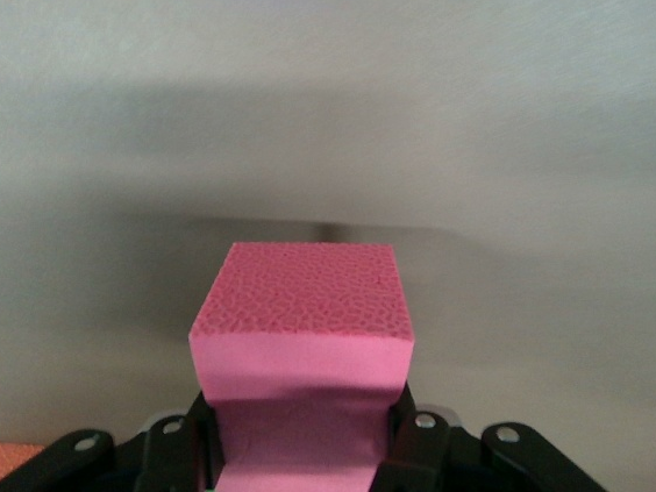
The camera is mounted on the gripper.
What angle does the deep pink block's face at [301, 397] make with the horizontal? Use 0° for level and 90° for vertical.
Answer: 8 degrees
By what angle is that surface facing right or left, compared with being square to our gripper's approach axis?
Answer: 0 degrees
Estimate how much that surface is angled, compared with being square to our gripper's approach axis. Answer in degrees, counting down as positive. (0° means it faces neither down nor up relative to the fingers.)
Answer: 14
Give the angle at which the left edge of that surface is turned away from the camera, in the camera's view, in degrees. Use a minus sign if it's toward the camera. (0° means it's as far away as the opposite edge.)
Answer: 4
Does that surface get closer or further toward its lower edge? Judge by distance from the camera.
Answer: further
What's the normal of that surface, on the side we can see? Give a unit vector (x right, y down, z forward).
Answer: [-0.01, 0.42, -0.91]
